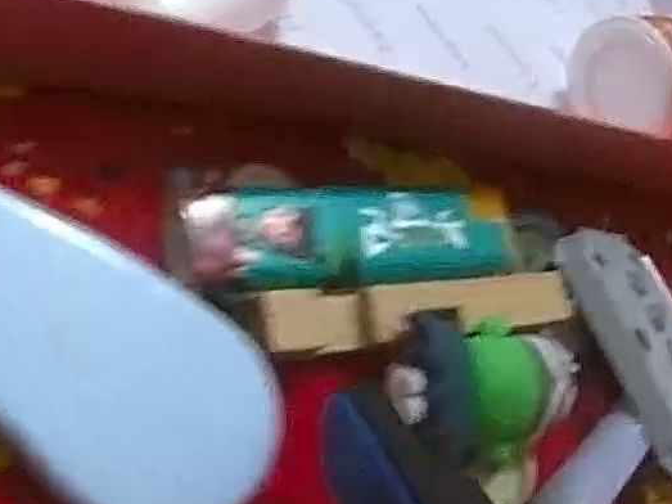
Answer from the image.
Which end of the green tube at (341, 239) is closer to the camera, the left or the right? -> left
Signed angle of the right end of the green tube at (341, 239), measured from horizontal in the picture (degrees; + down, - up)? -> -1
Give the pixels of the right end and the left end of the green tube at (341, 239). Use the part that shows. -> (512, 236) and (168, 239)
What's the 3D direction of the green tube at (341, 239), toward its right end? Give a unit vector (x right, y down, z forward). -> [0.87, -0.01, 0.49]
